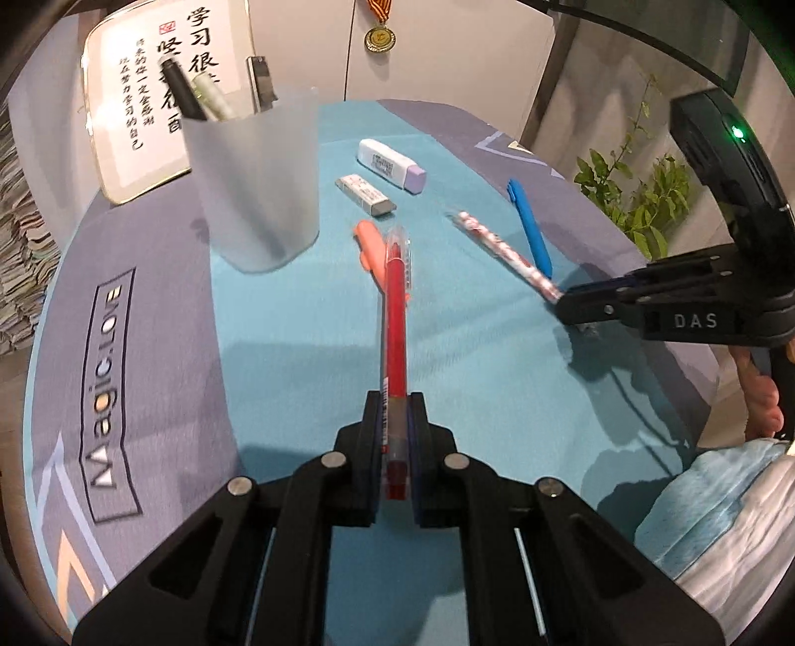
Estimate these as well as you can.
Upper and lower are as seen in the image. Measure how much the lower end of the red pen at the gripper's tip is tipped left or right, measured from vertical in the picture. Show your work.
Ends: lower [396, 499]; upper [395, 226]
Result: 0 degrees
